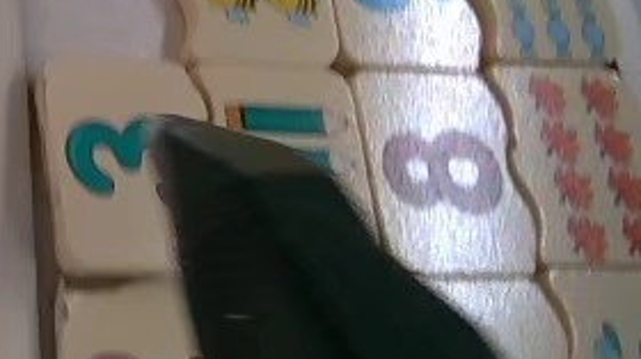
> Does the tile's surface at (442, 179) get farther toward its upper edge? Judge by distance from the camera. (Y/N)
Y
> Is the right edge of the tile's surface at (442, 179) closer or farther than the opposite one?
farther
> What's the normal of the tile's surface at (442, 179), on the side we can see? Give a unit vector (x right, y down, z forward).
(0.51, -0.26, -0.82)
